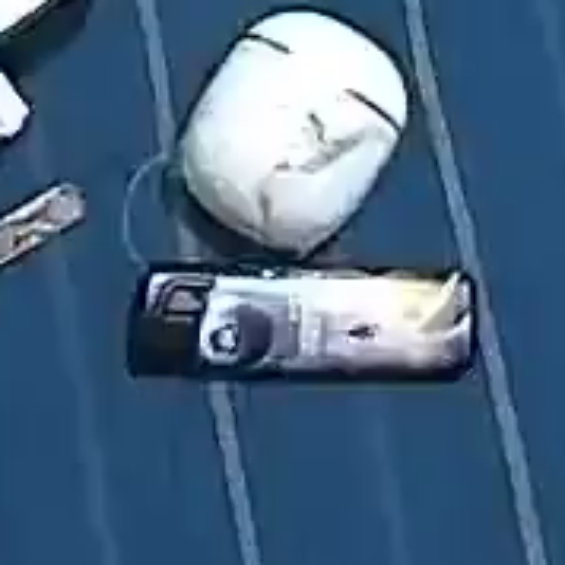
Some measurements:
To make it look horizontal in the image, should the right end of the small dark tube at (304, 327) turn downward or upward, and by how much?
Turn it 2° upward

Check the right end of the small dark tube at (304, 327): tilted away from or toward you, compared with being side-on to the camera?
Away from me

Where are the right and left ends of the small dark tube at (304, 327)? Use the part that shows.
(479, 330) and (129, 319)

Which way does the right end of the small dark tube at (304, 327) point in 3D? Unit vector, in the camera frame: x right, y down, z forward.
x=0.98, y=0.05, z=0.20

